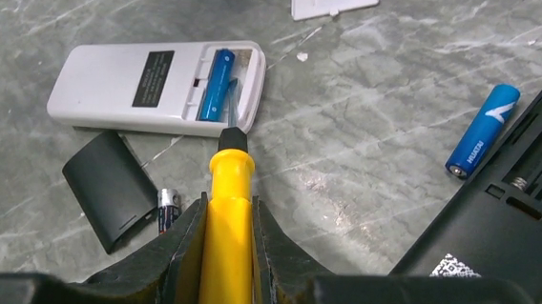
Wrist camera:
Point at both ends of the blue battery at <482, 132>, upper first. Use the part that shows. <512, 86> and <455, 175>
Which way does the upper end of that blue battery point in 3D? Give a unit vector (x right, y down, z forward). (0.58, -0.78, 0.22)
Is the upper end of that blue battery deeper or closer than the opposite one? deeper
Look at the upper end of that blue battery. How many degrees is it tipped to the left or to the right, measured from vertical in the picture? right by 32 degrees
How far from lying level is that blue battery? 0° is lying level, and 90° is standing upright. 0 degrees
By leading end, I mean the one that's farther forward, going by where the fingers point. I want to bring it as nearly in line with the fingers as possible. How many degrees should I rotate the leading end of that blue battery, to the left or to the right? turn it left by 40 degrees
